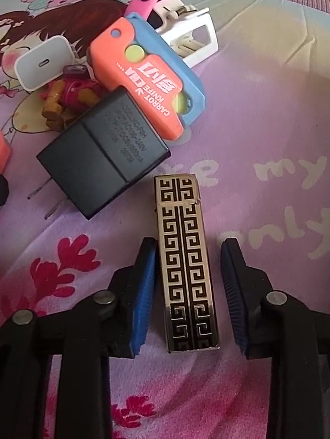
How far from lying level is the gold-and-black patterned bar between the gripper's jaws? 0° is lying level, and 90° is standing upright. 1 degree
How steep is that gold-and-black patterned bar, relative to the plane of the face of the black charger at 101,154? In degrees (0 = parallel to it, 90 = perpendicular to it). 37 degrees
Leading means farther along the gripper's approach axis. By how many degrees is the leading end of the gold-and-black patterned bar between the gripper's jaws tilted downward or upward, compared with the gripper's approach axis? upward by 45 degrees
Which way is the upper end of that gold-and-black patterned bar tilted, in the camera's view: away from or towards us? away from us
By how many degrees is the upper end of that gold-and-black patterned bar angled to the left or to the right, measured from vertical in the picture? to the left by 6 degrees
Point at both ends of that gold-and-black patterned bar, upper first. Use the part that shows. 176,174 and 195,349
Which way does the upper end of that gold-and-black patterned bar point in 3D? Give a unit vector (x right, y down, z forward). (-0.07, -0.93, 0.36)
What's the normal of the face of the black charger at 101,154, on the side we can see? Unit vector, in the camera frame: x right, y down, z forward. (0.34, 0.27, -0.90)
